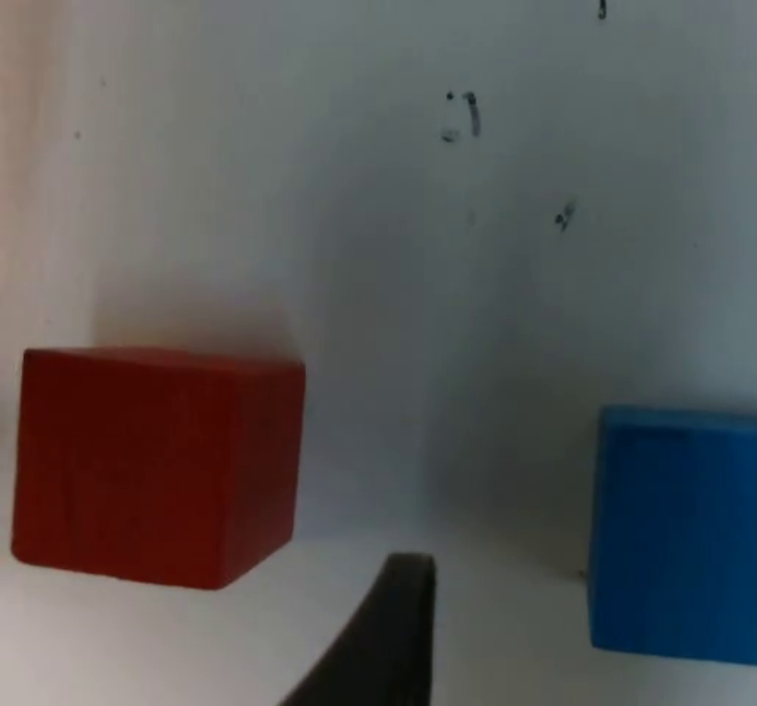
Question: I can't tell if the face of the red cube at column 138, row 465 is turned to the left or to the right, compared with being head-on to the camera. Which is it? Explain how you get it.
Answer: Normal (right, down, forward): (-0.21, 0.01, -0.98)
Result: Left.

